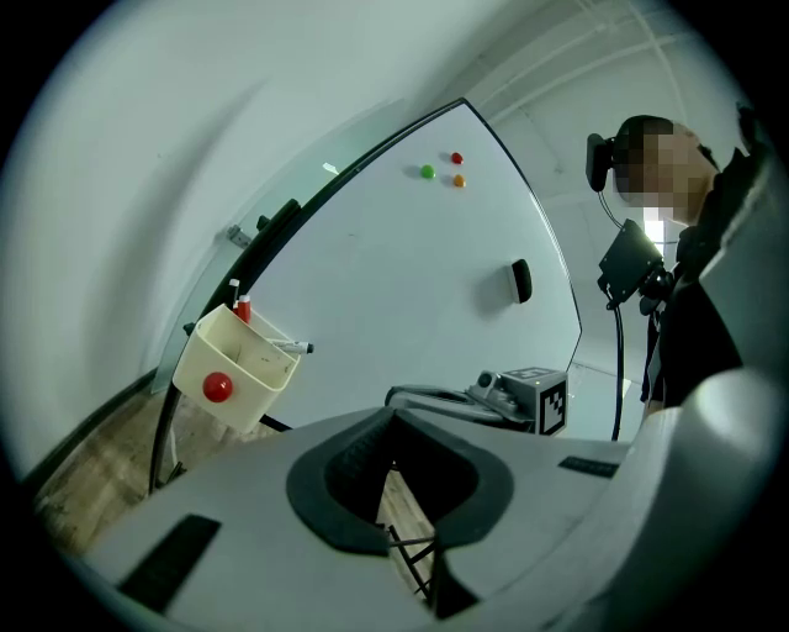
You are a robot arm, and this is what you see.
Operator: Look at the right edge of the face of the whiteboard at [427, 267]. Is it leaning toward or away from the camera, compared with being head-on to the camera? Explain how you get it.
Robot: Normal (right, down, forward): [0.36, 0.12, -0.92]
Result: away
